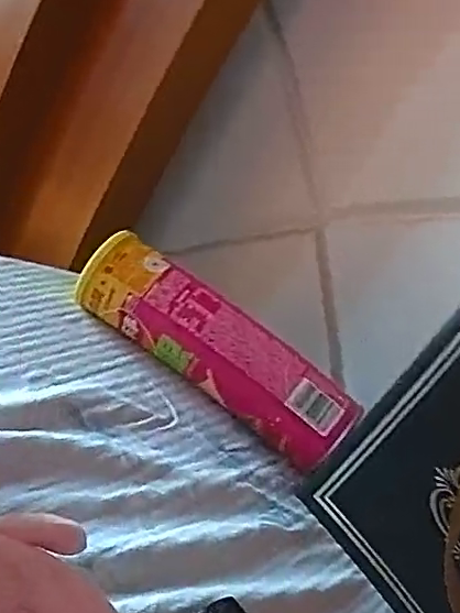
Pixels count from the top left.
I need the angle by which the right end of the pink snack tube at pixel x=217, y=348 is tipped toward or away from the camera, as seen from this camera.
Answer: 6° toward the camera
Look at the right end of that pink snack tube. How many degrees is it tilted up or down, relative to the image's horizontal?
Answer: 36° down
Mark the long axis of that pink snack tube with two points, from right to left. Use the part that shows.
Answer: x=338, y=444 and x=87, y=262
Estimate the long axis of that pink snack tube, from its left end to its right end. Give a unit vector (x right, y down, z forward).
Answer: [0.81, 0.58, -0.12]
